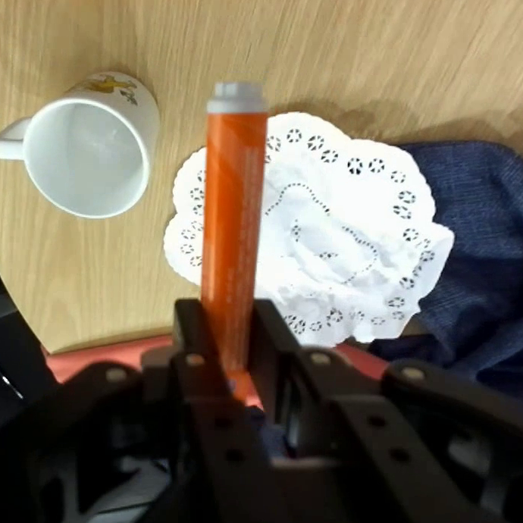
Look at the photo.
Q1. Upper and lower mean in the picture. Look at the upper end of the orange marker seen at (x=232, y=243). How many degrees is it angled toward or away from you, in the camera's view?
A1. 13 deg toward me

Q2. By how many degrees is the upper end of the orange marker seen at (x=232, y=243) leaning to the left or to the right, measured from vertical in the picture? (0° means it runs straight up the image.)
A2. 2 deg to the right

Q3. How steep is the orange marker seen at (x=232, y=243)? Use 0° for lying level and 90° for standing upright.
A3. 23 deg

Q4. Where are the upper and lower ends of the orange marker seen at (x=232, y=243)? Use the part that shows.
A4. (x=239, y=82) and (x=226, y=399)

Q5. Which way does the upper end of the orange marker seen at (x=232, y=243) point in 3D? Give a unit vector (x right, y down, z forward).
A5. [0.05, -0.97, -0.24]

